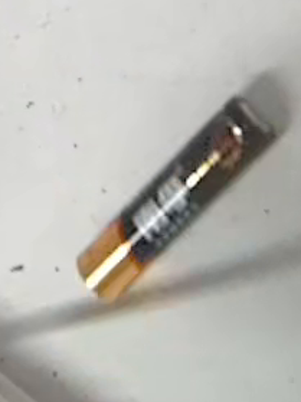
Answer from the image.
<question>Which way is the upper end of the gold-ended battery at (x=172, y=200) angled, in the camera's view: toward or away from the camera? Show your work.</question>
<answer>Ends: upper (x=258, y=112); lower (x=87, y=287)
Axis, lower to upper (right, down, forward): x=0.67, y=-0.65, z=-0.35
Result: Toward the camera.</answer>
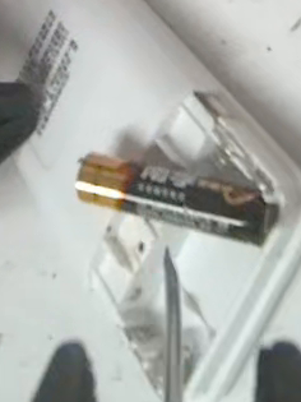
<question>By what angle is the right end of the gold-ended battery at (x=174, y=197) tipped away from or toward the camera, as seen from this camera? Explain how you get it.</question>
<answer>Ends: right (x=272, y=220); left (x=77, y=174)
Axis, left to right (right, down, forward): x=0.84, y=0.19, z=-0.51
Result: Toward the camera by 30°.</answer>
